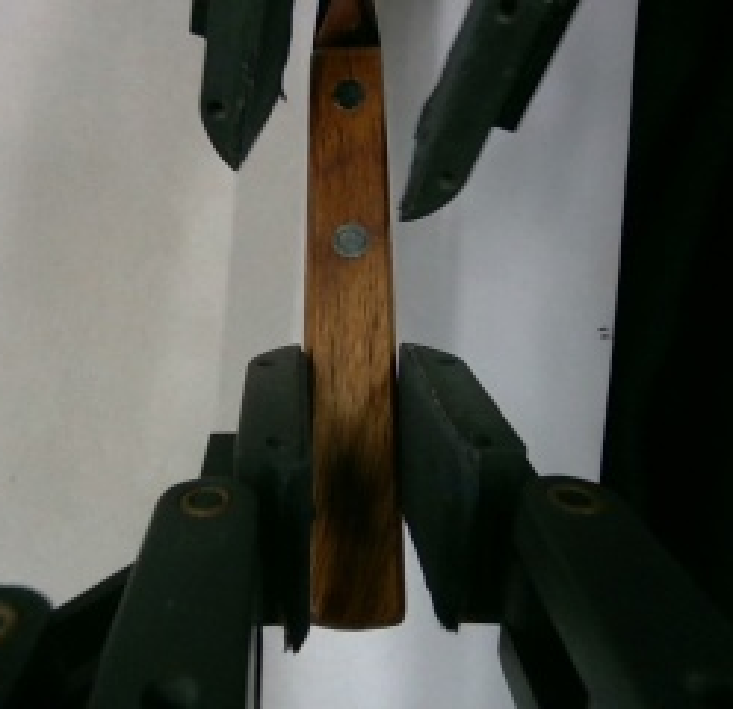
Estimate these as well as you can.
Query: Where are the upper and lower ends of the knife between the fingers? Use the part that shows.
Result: (342, 0) and (358, 628)
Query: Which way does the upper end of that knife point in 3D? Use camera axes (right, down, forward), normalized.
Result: x=-0.03, y=-0.98, z=0.20
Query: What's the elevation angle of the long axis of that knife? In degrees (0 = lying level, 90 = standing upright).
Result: 9°.
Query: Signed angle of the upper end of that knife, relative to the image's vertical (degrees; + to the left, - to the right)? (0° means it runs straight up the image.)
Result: 1
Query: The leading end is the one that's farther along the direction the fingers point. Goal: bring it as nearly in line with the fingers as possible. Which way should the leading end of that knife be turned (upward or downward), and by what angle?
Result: Turn it down by 60°.
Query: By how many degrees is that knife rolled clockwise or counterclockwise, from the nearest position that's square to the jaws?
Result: CCW by 1°.
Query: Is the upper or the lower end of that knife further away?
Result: Upper.
